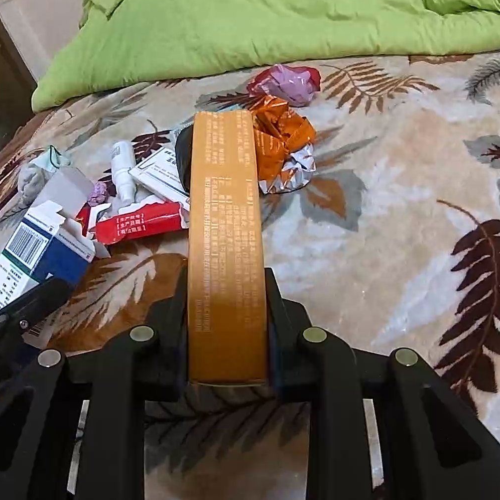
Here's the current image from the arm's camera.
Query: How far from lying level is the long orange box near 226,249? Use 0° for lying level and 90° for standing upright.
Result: 28 degrees
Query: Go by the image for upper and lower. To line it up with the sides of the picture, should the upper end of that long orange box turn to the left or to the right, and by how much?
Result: turn it right by 4 degrees
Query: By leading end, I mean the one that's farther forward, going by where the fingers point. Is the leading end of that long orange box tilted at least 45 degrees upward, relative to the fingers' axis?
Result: yes
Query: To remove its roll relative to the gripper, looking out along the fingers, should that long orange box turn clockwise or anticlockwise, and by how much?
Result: turn it clockwise by 5 degrees
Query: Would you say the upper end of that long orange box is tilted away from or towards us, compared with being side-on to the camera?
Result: away
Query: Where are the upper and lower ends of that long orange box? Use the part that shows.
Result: 217,111 and 236,386
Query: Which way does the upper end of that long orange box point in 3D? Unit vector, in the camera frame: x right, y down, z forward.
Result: (-0.09, -0.99, 0.14)
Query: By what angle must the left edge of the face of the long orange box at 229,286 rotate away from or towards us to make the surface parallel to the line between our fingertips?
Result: turn it away from us by 3 degrees
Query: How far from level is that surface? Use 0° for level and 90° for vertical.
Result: 35 degrees
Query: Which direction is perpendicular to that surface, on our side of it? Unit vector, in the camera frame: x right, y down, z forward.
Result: (0.14, -0.13, -0.98)
